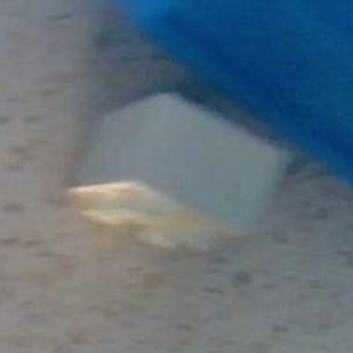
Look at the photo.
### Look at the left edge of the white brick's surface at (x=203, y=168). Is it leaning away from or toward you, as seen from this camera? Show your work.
Normal (right, down, forward): (0.47, -0.03, -0.88)
Result: toward me

